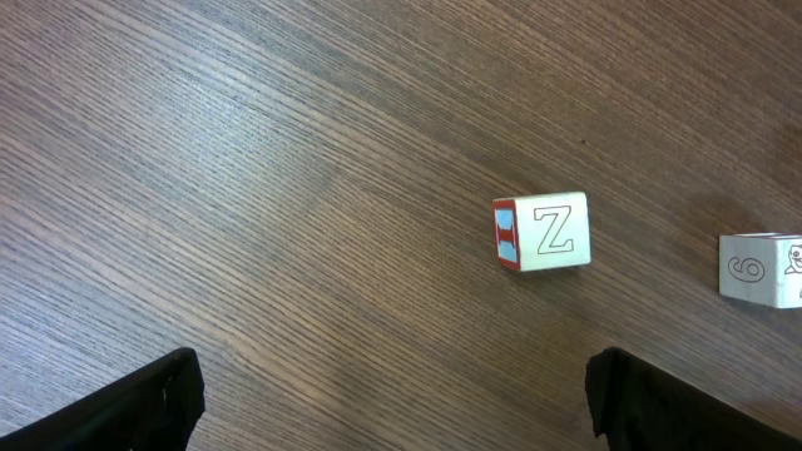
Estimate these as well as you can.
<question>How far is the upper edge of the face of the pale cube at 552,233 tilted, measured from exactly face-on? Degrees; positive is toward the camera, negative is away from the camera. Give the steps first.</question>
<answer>Normal (right, down, forward): (0.07, 0.06, -1.00)
Result: 5</answer>
